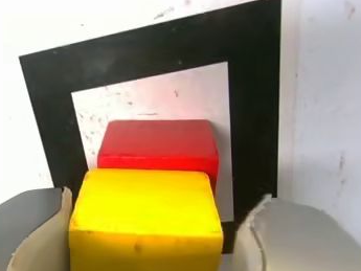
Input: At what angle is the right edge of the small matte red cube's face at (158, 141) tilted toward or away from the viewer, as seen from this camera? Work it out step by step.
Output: Normal (right, down, forward): [0.04, -0.94, -0.34]
Result: away by 2 degrees
